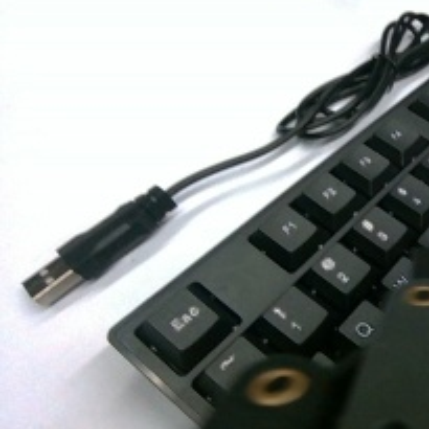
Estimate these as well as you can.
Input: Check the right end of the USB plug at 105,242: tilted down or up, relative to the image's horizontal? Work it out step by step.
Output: Ends: right 167,194; left 31,297
Result: up
